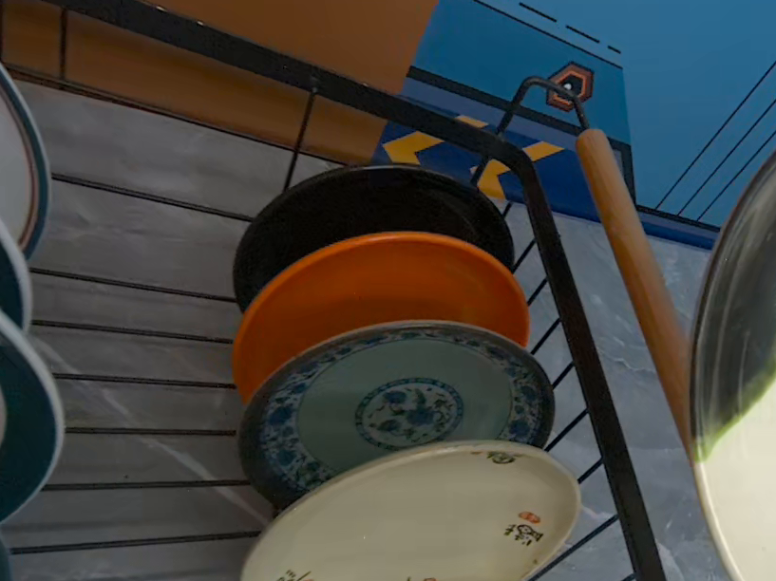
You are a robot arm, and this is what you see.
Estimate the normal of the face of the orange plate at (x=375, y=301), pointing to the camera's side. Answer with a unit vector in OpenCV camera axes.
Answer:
(0.16, 0.60, -0.78)
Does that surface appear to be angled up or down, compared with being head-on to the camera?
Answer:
down
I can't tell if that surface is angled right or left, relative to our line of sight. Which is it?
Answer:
right
